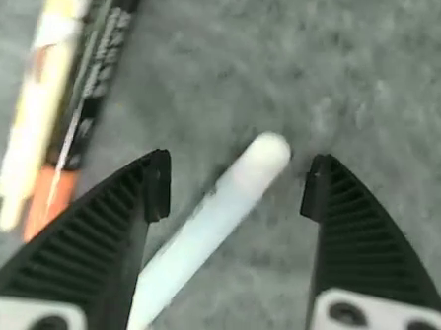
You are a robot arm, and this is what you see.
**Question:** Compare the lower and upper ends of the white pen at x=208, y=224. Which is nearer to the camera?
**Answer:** Upper.

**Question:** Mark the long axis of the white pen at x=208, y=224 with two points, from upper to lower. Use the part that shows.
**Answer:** x=283, y=137 and x=123, y=323

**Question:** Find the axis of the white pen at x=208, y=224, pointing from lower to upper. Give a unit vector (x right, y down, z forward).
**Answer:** [0.62, -0.73, -0.29]

